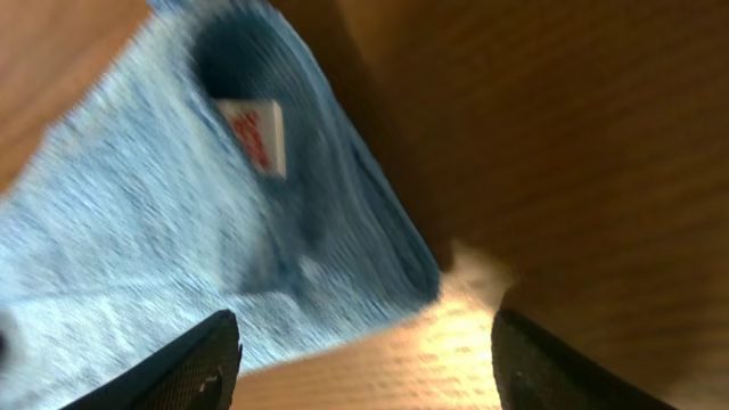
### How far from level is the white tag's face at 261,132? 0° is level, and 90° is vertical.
8°

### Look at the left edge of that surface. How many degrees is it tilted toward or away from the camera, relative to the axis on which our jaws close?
away from the camera by 19°

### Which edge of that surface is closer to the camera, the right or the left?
the right edge

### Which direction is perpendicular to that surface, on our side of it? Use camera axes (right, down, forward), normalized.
(-0.33, 0.16, -0.93)

